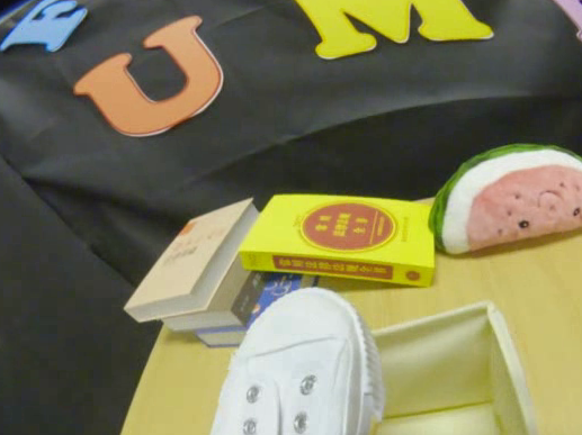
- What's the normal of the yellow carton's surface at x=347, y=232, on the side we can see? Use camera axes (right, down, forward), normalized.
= x=-0.16, y=-0.80, z=-0.58
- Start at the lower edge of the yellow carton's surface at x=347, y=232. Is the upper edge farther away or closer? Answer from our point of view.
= farther away
